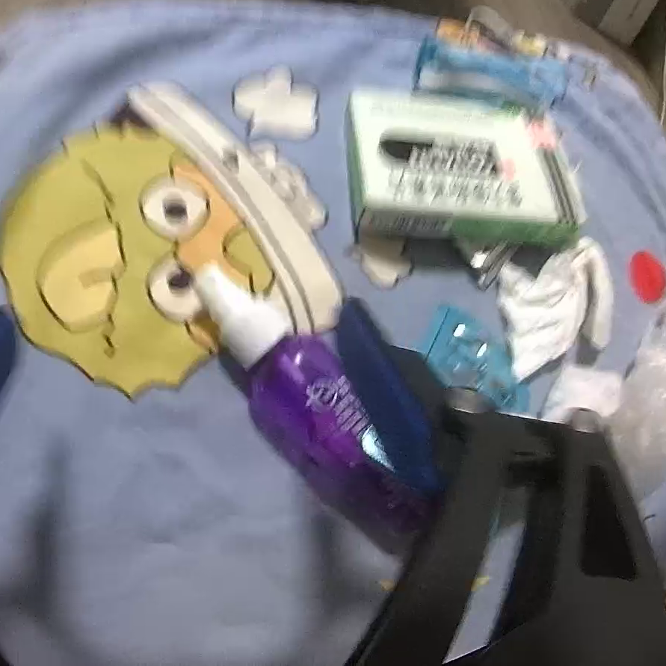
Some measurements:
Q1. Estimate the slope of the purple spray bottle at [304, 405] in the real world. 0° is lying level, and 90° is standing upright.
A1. 2 degrees.

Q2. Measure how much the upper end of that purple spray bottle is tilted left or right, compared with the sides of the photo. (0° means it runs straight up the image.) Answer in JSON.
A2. {"direction": "left", "degrees": 35}

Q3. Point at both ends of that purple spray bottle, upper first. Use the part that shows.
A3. [208, 264] and [399, 541]

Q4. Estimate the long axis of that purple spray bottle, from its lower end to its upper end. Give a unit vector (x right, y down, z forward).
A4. [-0.59, -0.81, -0.03]

